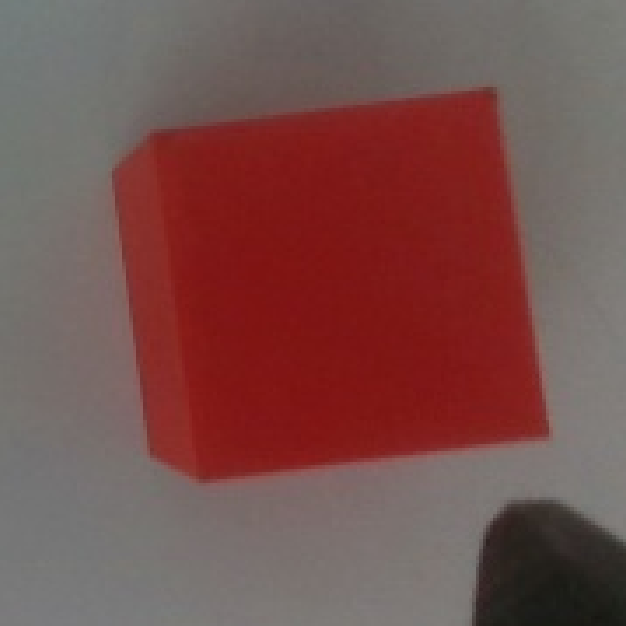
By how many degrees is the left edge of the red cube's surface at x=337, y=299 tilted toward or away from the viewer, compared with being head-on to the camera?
toward the viewer by 14°
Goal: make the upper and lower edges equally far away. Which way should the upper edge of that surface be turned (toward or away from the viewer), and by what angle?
turn it toward the viewer by 3°
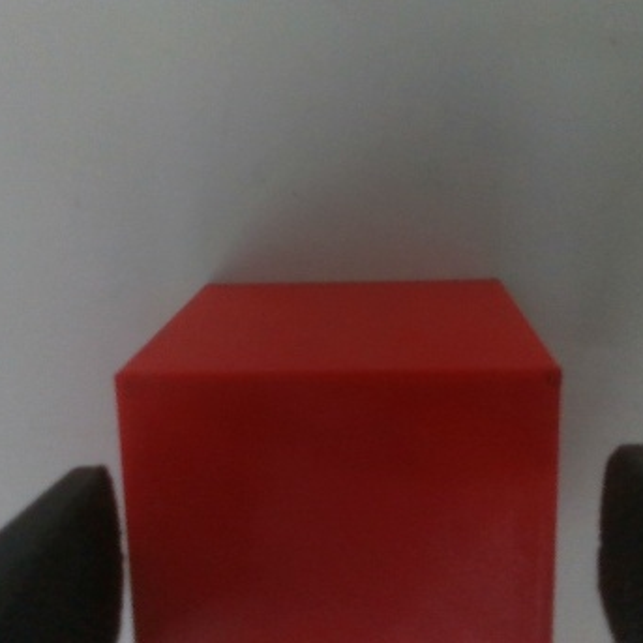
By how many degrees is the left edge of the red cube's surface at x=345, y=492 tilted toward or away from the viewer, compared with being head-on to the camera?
away from the viewer by 2°
